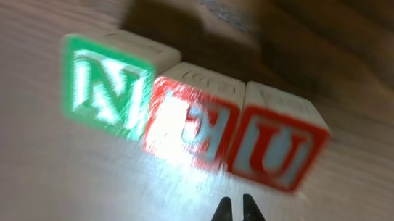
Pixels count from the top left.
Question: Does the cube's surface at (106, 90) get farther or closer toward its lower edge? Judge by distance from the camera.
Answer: Farther

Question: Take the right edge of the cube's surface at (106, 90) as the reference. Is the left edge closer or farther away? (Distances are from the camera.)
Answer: Farther away

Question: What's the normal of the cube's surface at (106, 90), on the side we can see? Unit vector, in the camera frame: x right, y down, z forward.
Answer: [-0.21, 0.34, -0.92]

